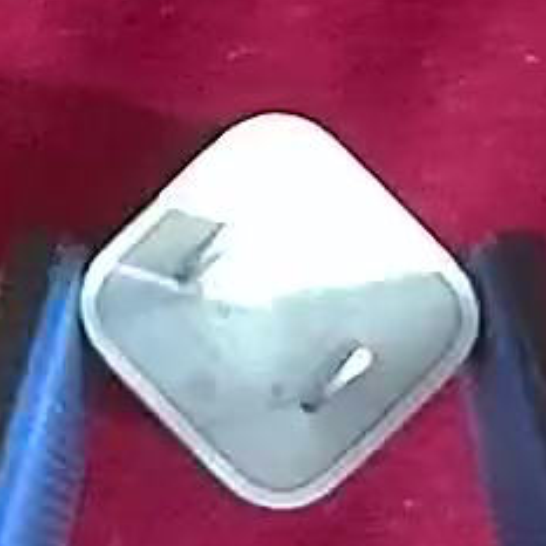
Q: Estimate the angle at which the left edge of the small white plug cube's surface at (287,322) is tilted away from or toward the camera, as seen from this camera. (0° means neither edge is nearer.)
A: Away by 3 degrees.
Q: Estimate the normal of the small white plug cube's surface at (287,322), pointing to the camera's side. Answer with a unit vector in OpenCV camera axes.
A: (-0.07, 0.00, -1.00)
